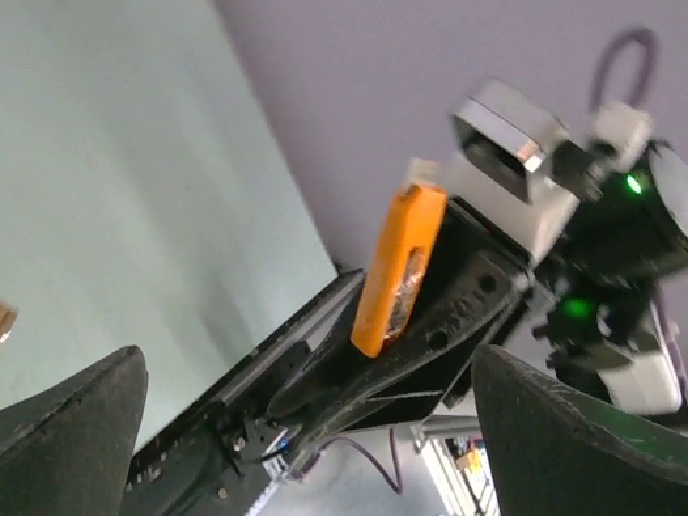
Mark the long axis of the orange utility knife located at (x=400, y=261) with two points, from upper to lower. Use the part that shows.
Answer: (x=435, y=163) and (x=367, y=356)
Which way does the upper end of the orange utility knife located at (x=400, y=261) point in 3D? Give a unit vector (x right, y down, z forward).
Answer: [0.18, -0.72, -0.67]
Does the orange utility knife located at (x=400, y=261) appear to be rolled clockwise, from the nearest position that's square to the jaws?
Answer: Yes.
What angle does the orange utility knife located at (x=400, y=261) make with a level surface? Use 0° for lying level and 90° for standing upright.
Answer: 44°.
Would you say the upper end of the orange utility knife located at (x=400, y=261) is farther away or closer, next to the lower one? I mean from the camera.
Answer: Closer.
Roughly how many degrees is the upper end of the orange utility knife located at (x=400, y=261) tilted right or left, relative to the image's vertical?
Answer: 19° right.
